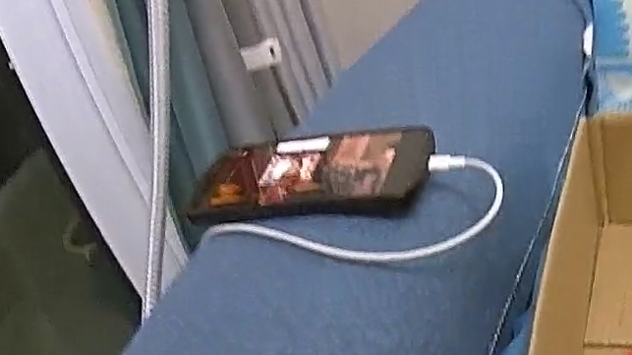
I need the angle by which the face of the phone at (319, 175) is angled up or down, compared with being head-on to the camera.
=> up by 57°
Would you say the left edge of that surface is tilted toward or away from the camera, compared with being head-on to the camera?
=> away
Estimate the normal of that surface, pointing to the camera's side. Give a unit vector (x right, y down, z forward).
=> [-0.28, -0.81, -0.52]
